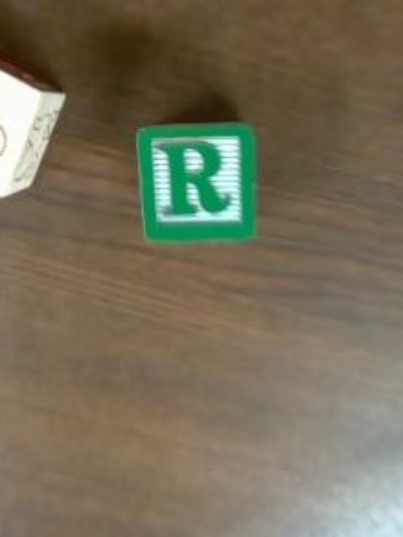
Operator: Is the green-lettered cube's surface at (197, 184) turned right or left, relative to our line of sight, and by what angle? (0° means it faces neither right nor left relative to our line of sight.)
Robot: Left by 1 deg
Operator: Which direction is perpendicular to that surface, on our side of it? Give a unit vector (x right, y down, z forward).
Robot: [-0.02, 0.27, -0.96]
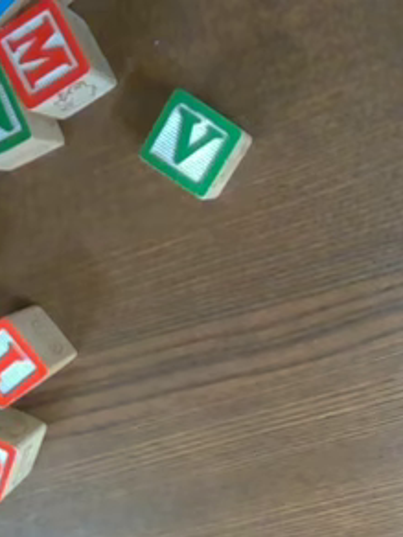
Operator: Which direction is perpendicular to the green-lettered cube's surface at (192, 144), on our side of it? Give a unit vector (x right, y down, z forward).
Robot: [-0.19, 0.12, -0.97]
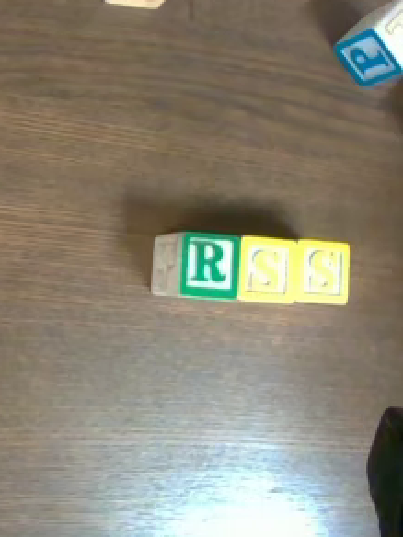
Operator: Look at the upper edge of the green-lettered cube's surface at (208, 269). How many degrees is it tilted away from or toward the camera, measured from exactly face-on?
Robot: 0 deg
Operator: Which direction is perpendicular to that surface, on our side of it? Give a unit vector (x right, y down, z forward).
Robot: [0.47, 0.00, -0.88]
